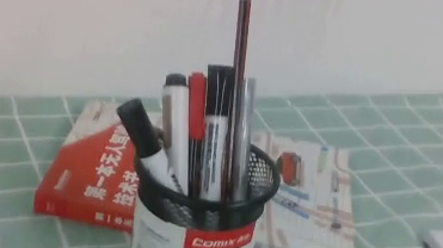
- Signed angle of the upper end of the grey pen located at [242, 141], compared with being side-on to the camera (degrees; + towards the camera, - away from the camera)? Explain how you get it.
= Ends: upper [246, 77]; lower [238, 202]
Axis, lower to upper (right, down, forward): (0.05, -1.00, -0.06)
Result: 5
